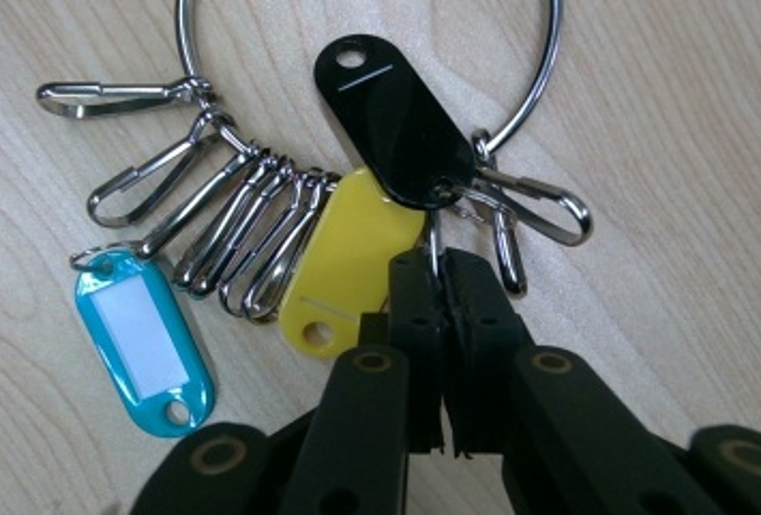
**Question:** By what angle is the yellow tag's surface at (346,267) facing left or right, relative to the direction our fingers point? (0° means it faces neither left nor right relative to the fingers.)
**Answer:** Right by 5°.

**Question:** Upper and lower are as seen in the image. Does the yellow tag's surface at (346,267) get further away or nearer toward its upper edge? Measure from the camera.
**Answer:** Nearer.

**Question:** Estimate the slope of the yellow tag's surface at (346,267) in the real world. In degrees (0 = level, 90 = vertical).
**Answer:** 10°.

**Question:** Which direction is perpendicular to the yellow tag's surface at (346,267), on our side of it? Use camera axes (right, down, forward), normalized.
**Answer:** (0.06, 0.21, -0.98)

